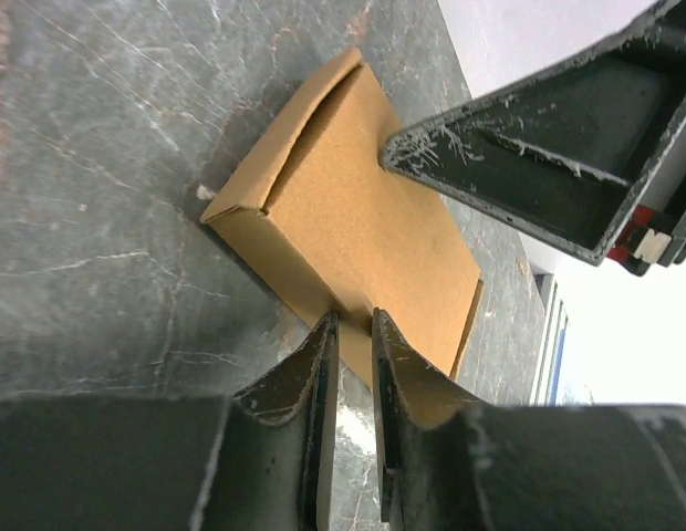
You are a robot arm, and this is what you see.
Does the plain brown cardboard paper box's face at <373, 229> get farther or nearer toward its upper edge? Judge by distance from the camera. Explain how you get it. Normal (right, down, forward): (0.77, -0.07, -0.64)
Result: Farther.
